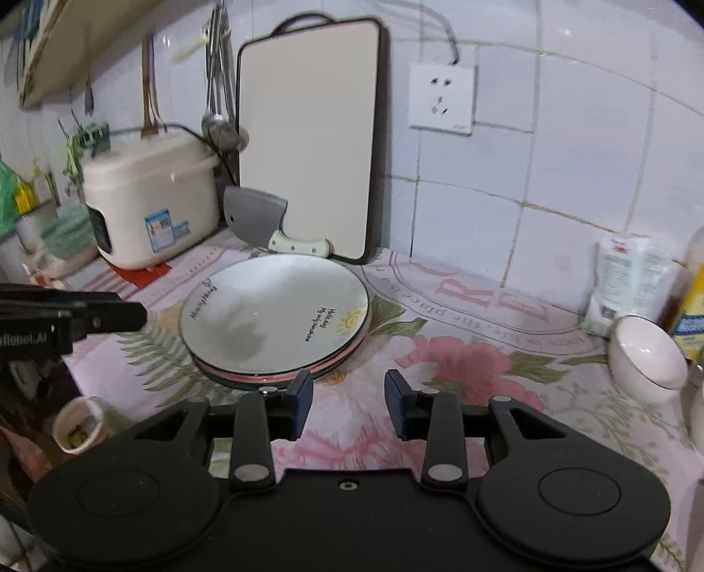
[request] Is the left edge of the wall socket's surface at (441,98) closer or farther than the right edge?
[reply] Farther
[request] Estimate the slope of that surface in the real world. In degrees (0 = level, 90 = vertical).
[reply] 90 degrees
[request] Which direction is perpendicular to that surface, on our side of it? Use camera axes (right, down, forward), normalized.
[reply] x=-0.49, y=0.49, z=-0.72
